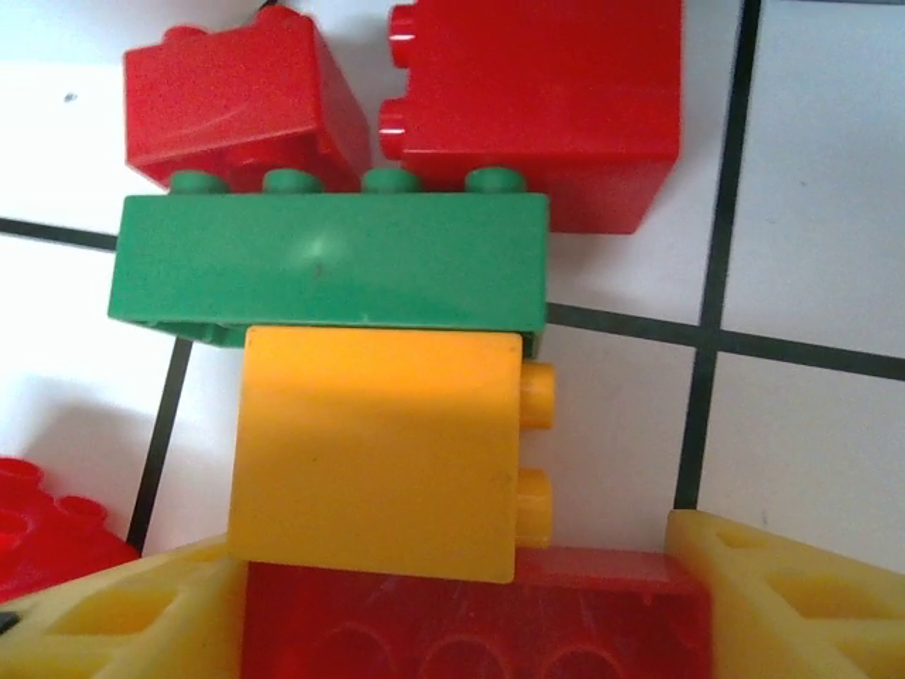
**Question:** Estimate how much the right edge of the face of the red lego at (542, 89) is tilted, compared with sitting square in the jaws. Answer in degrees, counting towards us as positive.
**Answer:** 7

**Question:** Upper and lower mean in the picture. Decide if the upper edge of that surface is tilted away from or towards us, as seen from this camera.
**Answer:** away

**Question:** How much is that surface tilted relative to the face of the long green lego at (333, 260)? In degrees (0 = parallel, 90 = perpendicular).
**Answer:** 3°

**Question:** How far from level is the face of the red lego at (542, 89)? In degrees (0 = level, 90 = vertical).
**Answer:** 2°

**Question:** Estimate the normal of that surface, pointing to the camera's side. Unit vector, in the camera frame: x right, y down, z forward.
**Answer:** x=-0.13, y=-0.12, z=-0.98

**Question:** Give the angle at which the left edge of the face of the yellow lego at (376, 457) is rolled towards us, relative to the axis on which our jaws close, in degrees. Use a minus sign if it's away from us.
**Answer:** -6

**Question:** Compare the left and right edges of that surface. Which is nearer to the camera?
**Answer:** right

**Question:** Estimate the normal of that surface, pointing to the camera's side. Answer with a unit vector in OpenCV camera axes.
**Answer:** x=-0.12, y=-0.14, z=-0.98

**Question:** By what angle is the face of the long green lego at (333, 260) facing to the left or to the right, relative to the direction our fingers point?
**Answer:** left by 8°

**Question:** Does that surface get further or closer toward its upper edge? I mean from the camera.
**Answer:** further

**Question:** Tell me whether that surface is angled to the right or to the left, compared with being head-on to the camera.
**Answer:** left

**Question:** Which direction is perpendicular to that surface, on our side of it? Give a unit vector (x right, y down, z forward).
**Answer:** x=-0.13, y=-0.16, z=-0.98

